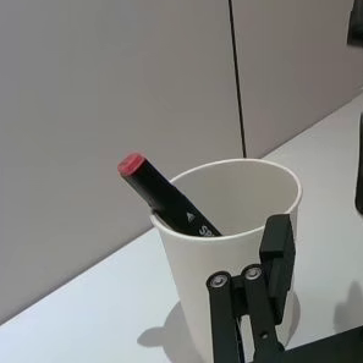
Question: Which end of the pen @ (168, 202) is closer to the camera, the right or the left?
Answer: Left

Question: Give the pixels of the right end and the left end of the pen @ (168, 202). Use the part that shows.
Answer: (213, 243) and (123, 160)

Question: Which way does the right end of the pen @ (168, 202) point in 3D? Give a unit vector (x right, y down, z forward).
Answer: [0.65, 0.65, 0.39]

